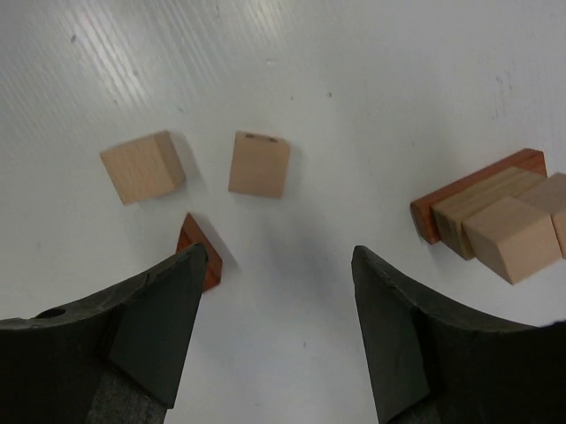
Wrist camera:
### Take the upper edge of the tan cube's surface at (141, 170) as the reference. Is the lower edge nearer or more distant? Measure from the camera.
more distant

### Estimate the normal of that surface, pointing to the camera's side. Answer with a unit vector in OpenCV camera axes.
[0.10, 0.33, -0.94]

